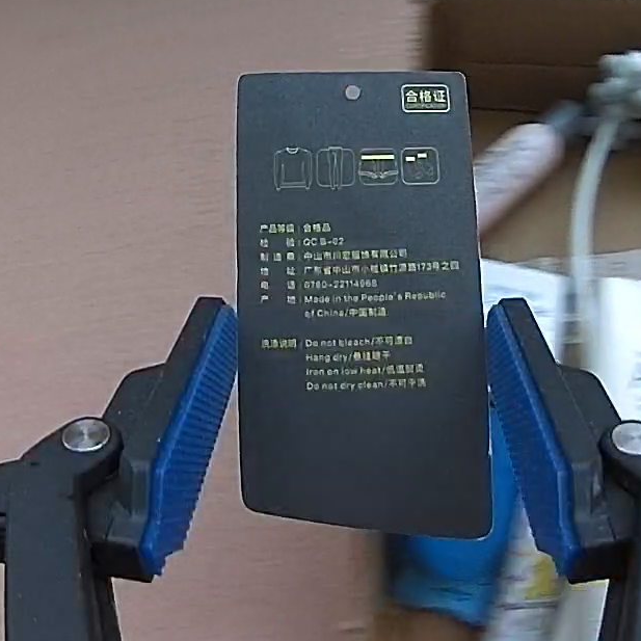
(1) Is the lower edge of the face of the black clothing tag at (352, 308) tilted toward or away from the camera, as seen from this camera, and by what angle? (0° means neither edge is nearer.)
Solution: 2° toward
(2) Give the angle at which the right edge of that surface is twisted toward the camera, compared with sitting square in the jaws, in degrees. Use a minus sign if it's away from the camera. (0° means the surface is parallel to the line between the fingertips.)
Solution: 0
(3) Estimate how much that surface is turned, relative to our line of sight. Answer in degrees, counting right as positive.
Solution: 0
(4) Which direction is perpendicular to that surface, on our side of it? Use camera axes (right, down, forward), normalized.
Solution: [-0.05, -0.02, -1.00]
